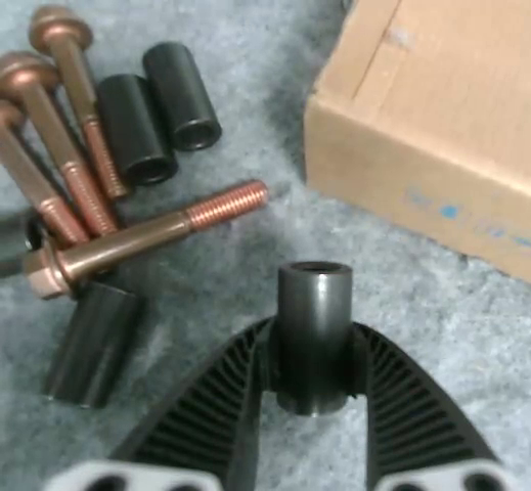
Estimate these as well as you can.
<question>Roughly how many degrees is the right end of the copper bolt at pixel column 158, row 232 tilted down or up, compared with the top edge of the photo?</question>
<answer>21 deg up</answer>
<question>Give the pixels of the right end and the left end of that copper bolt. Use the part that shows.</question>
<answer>column 267, row 189 and column 30, row 282</answer>
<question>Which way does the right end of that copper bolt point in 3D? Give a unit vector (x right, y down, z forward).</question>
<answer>[0.90, -0.40, 0.16]</answer>
